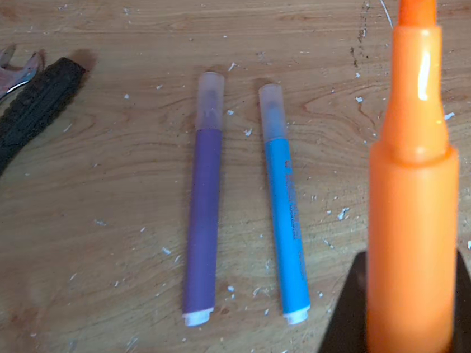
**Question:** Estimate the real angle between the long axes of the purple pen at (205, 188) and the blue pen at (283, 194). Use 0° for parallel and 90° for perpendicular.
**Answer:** 6°

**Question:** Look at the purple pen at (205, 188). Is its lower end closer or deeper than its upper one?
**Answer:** closer

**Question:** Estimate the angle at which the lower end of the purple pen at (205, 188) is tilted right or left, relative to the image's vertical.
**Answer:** 4° left

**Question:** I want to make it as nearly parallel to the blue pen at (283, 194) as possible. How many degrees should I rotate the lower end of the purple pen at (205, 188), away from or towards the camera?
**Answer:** 0°

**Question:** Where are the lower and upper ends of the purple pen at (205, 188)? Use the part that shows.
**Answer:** (196, 325) and (212, 72)

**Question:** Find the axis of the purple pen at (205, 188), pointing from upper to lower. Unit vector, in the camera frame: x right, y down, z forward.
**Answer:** [0.02, 0.98, -0.19]

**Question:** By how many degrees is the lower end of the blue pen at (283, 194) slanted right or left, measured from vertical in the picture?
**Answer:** 7° right

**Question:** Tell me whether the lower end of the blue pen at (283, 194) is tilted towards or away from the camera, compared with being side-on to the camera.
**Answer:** towards

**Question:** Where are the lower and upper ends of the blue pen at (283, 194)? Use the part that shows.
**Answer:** (298, 323) and (270, 83)

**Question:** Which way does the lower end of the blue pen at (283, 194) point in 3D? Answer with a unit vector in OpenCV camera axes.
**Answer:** [0.12, 0.97, -0.19]

